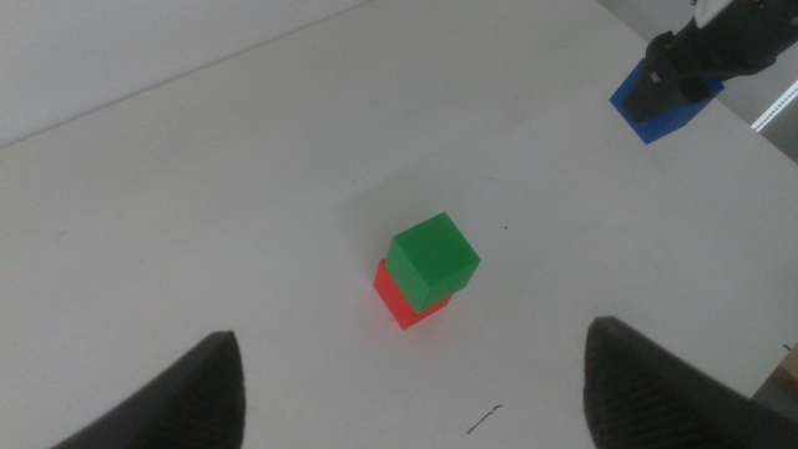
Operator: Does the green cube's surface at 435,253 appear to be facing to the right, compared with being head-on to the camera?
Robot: yes
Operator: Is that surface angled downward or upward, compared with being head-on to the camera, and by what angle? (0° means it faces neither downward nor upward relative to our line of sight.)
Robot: 24° up
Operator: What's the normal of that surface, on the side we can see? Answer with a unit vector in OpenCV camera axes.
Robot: [0.10, -0.45, -0.89]
